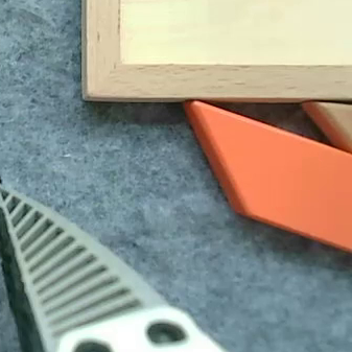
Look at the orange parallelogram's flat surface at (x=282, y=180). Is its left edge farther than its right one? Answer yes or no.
No

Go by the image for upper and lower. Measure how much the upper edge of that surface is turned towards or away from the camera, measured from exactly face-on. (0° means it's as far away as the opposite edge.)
3° towards

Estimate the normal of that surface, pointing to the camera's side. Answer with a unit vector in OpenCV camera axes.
x=0.29, y=0.05, z=-0.96

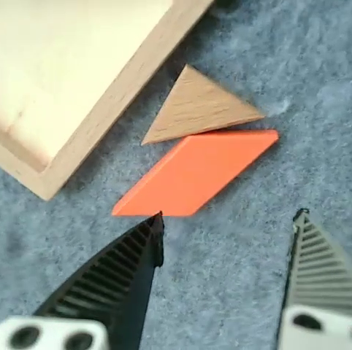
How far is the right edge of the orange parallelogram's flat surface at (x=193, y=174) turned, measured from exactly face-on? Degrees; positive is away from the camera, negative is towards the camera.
-2

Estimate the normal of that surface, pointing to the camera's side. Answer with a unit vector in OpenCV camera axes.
x=-0.08, y=0.41, z=-0.91

